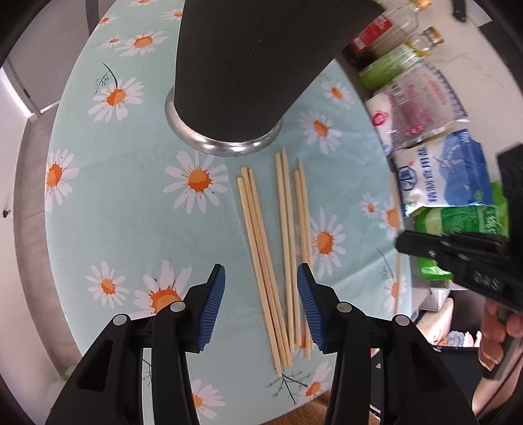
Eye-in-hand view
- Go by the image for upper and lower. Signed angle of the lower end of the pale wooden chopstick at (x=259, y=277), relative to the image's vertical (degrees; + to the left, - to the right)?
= -12
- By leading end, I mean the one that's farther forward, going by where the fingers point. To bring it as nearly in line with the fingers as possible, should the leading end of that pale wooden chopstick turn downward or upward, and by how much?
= turn it 70° down
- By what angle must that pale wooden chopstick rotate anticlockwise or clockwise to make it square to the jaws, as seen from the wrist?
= turn it 12° clockwise
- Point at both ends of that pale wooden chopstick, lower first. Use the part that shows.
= (x=281, y=376) and (x=240, y=177)
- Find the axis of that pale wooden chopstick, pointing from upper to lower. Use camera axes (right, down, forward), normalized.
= x=0.19, y=0.98, z=-0.11
